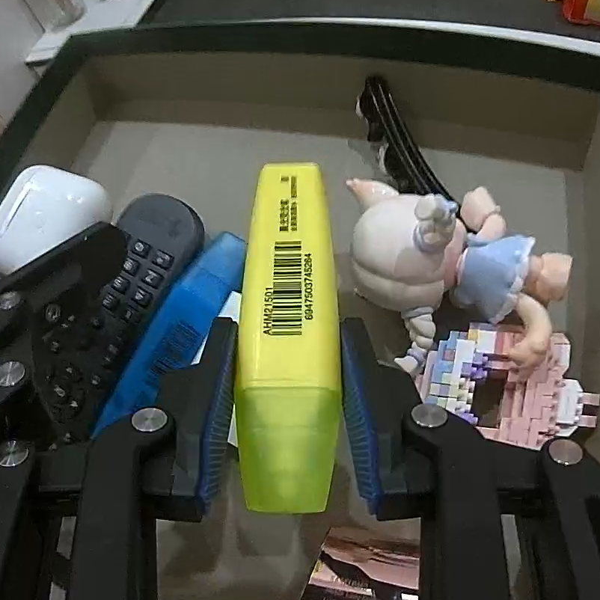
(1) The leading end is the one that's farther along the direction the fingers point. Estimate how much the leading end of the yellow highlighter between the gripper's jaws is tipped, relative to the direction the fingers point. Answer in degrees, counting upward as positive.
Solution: 39
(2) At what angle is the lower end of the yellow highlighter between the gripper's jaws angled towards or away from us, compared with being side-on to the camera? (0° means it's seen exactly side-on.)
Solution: 24° towards
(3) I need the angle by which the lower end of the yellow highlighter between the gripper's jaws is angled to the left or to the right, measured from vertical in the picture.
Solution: 0°
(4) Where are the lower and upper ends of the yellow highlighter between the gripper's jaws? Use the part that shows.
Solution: <287, 513> and <289, 163>
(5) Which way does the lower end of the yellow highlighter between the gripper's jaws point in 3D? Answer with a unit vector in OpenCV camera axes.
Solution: [0.01, 0.90, -0.43]
